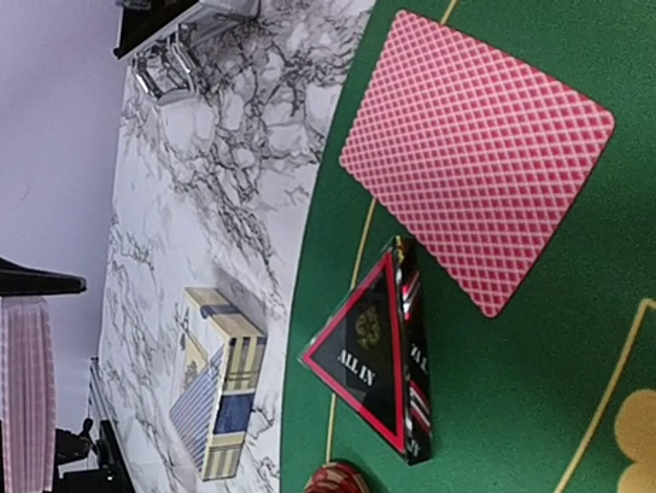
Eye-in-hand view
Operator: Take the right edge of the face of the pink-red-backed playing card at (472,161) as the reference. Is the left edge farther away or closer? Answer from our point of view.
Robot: Farther away.
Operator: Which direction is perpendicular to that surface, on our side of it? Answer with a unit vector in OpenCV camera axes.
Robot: [-0.79, -0.06, -0.61]
